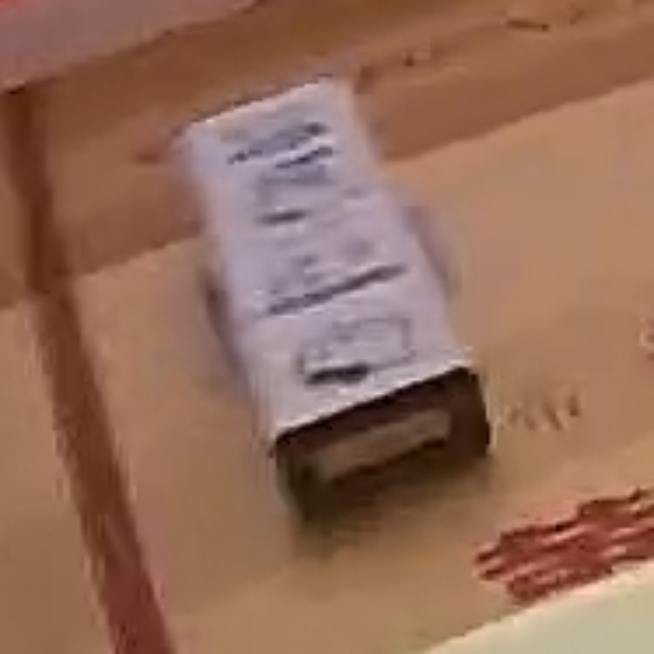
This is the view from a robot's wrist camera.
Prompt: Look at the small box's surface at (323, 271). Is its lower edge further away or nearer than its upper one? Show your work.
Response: Normal (right, down, forward): (-0.19, -0.81, -0.56)
Result: nearer

